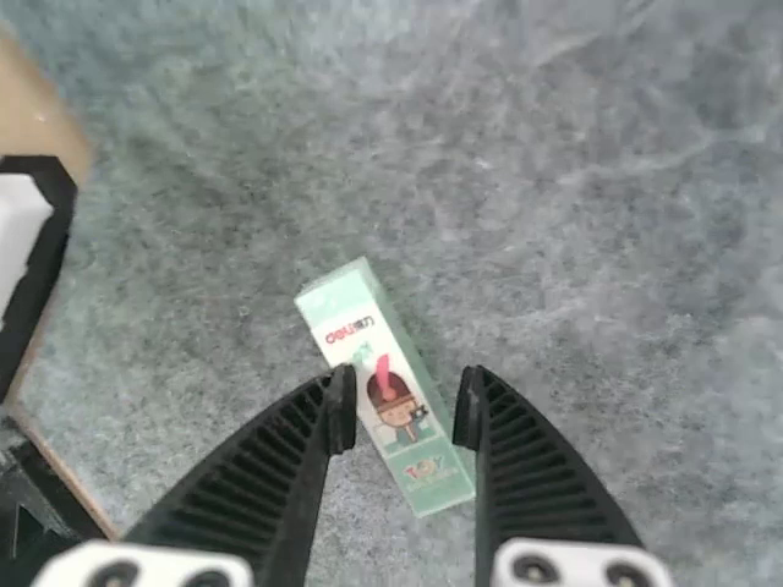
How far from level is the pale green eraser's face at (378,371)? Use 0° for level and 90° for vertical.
3 degrees

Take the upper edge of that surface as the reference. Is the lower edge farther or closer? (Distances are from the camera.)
Farther

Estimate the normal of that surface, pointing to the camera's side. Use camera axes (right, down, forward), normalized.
x=-0.06, y=0.24, z=-0.97

